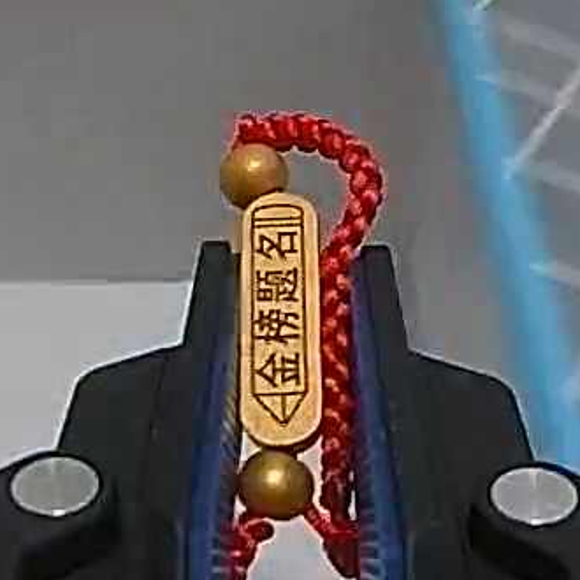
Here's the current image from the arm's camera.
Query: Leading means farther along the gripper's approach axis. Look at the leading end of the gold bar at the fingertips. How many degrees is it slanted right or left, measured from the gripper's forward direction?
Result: 0 degrees
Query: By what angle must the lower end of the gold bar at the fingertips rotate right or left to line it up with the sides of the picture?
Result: Turn it right by 1 degree
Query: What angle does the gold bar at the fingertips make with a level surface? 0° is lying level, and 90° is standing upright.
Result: 3 degrees
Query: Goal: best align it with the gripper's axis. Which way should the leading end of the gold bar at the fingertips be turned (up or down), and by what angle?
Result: Turn it down by 21 degrees
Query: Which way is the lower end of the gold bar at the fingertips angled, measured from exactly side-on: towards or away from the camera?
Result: Towards the camera
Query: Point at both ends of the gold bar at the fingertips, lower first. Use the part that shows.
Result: (278, 449) and (283, 190)
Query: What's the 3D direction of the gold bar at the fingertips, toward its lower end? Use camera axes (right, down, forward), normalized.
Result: (-0.01, 0.77, -0.63)
